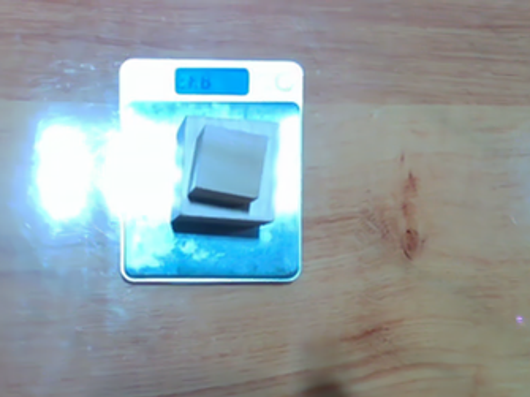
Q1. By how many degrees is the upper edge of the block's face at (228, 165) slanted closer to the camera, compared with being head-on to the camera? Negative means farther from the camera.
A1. -8

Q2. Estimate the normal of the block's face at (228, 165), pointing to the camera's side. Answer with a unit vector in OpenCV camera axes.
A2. [0.18, -0.09, -0.98]

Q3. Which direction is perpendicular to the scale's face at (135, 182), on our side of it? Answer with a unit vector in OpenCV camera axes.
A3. [0.18, -0.12, -0.98]

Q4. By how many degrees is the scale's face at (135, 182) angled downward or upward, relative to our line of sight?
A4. 8° up

